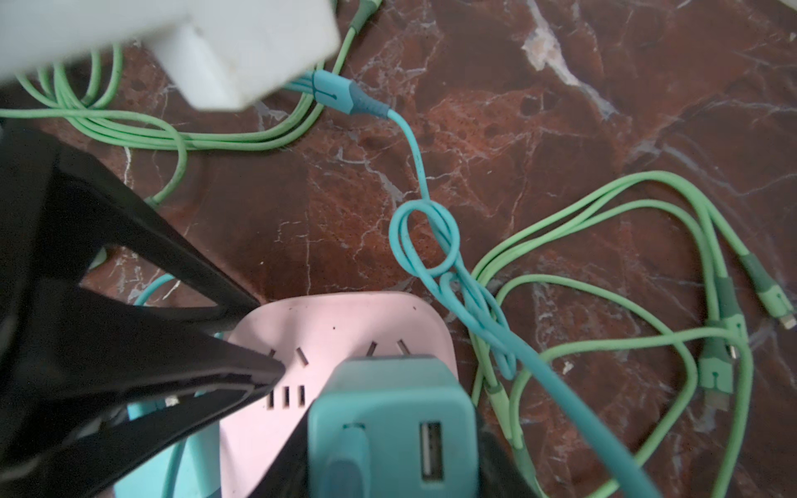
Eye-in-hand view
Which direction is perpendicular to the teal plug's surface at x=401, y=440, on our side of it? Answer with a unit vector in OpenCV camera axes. x=0.04, y=-0.21, z=-0.98
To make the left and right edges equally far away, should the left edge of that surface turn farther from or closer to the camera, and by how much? turn it 3° farther from the camera
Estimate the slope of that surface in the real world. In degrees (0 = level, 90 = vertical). 5°
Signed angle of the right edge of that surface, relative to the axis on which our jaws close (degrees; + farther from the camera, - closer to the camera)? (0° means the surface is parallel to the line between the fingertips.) 0
